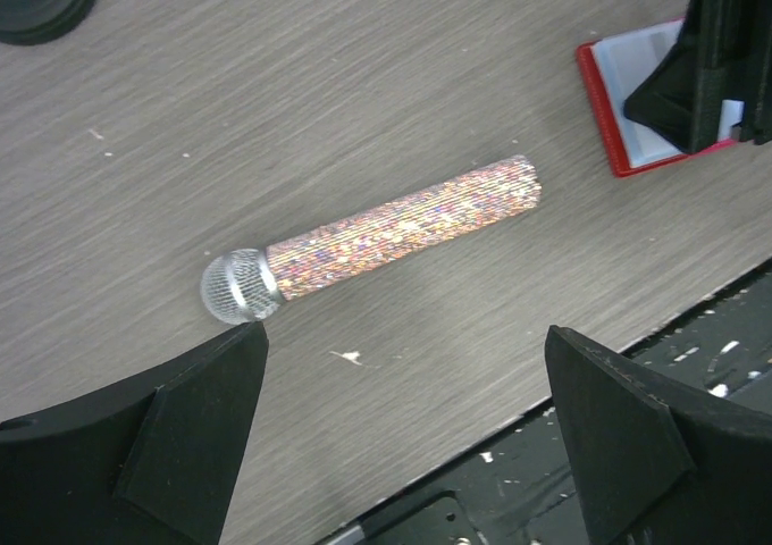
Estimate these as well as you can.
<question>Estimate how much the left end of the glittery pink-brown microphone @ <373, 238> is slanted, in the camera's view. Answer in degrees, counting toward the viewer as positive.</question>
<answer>2</answer>
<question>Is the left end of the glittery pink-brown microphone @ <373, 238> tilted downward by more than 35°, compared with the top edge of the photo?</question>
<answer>No.</answer>
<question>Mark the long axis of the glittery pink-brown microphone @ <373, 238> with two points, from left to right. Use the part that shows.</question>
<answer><205, 304> and <536, 174></answer>
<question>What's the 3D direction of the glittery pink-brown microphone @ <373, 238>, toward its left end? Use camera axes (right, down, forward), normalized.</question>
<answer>x=-0.93, y=0.37, z=-0.03</answer>
